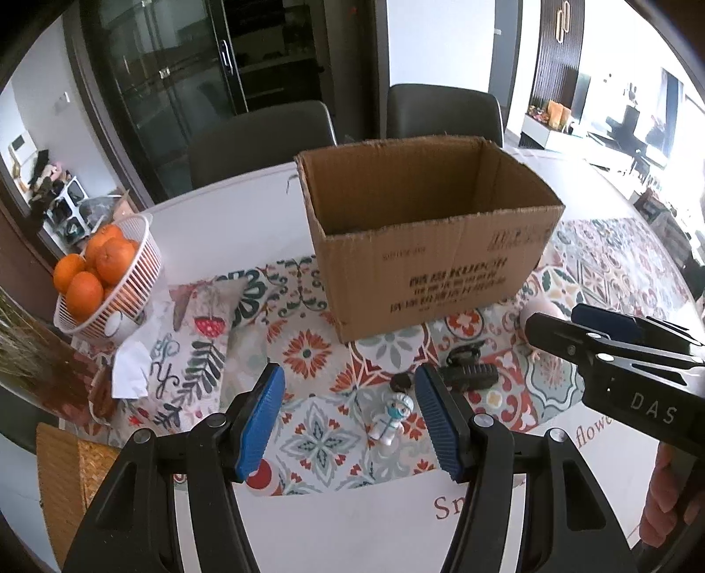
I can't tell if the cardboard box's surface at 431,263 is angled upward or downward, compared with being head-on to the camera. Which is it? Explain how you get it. Normal (right, down, forward): x=0.22, y=0.78, z=-0.59
Result: Down
